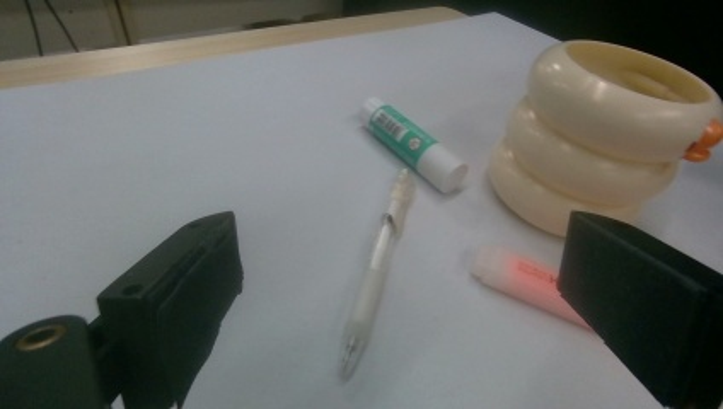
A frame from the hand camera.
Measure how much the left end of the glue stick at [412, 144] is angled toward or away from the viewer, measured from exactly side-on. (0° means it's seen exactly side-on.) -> 32 degrees away
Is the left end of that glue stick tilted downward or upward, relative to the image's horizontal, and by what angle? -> 39 degrees up
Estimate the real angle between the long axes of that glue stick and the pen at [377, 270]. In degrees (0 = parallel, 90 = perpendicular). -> 53 degrees
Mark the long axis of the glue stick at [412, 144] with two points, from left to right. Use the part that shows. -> [364, 104] and [461, 184]
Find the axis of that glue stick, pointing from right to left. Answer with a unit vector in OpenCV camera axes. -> [-0.59, -0.63, 0.51]
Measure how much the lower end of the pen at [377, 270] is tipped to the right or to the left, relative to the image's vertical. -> 18 degrees left
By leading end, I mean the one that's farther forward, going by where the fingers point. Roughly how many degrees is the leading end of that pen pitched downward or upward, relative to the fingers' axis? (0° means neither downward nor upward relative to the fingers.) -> 29 degrees up
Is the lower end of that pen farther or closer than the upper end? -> closer
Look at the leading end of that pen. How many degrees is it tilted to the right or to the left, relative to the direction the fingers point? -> 19 degrees right
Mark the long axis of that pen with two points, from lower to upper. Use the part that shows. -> [341, 377] and [410, 170]
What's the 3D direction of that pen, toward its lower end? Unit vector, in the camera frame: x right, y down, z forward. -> [-0.29, 0.69, -0.66]
